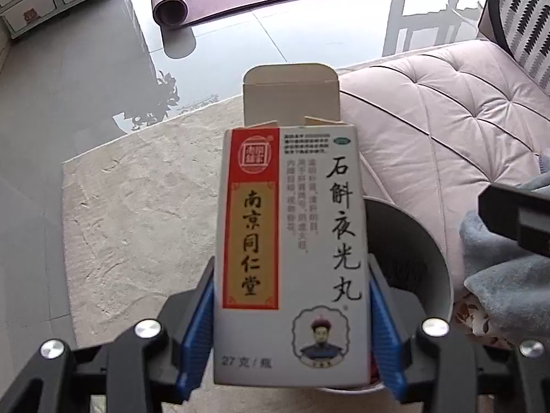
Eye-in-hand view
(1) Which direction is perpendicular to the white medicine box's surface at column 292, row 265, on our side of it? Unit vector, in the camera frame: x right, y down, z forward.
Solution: x=-0.10, y=-0.29, z=-0.95
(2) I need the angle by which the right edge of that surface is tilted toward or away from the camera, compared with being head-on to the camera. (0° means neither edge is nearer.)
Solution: Toward the camera by 3°.
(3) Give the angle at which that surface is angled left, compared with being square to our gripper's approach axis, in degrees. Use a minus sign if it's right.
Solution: 5
